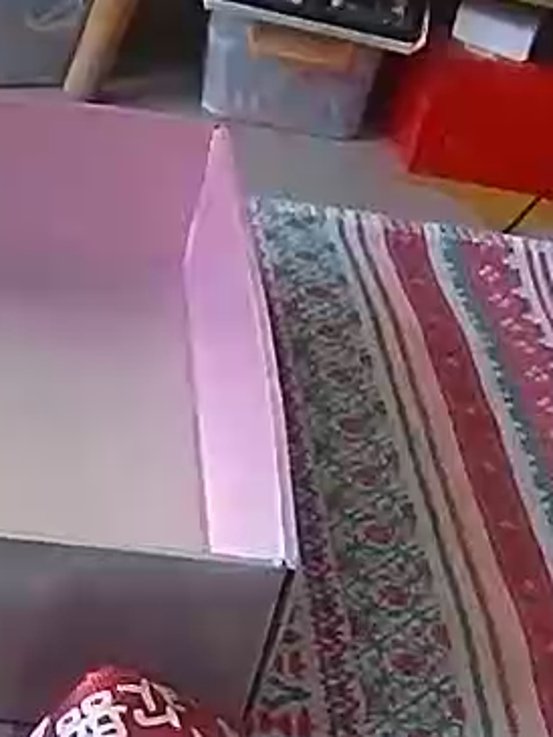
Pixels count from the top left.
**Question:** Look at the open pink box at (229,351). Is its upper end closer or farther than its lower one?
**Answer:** Farther.

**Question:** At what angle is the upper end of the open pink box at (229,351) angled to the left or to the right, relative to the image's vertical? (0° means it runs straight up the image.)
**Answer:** 5 degrees to the left.

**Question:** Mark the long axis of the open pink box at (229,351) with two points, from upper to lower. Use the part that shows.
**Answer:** (206,133) and (248,570)

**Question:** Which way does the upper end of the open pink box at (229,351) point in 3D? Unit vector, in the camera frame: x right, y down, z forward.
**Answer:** [-0.07, -0.59, 0.80]

